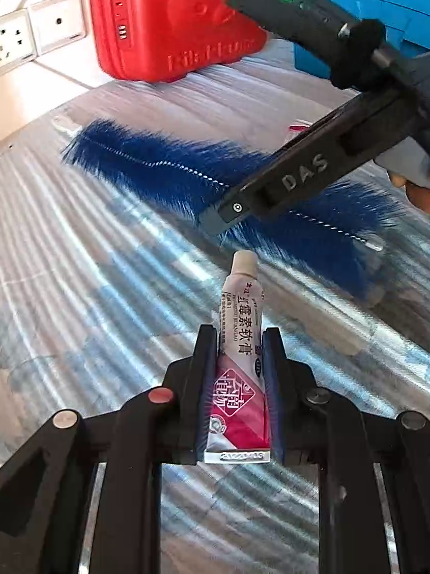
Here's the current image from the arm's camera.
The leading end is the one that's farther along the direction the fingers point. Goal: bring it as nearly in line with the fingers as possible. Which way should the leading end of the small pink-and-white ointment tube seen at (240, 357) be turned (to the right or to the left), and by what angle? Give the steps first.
Ends: upper (243, 249); lower (236, 464)
Axis, lower to upper (right, down, forward): x=0.08, y=-0.74, z=0.67
Fingers: x=0.05, y=-0.36, z=0.93
Result: turn it left by 3°
